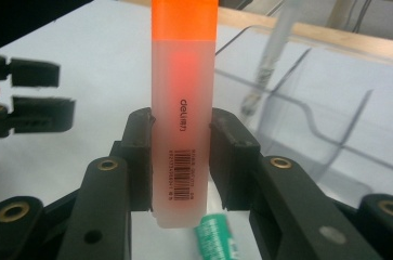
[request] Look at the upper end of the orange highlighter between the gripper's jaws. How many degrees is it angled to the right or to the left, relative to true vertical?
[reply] 8° right
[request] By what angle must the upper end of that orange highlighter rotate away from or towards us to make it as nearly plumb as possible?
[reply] turn it 39° towards us
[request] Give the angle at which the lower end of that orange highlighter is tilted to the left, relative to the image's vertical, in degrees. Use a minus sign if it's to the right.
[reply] 3
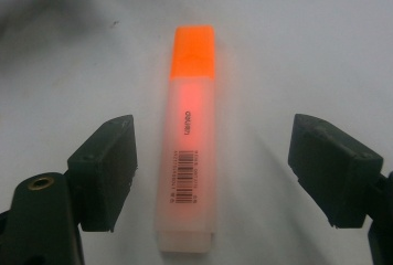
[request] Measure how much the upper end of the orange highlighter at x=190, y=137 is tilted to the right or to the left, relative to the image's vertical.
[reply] 2° right
